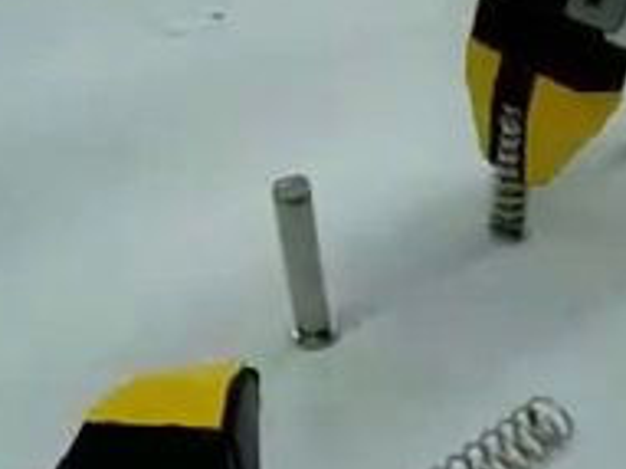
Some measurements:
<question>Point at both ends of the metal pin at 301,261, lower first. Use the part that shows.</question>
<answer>317,347 and 289,175</answer>
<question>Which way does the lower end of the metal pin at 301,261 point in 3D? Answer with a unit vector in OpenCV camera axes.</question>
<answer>[0.09, 0.80, 0.59]</answer>
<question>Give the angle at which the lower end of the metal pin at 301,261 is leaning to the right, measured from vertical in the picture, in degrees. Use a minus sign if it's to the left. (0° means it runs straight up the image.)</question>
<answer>9</answer>
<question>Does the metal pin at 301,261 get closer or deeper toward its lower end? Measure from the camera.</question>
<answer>Deeper.</answer>
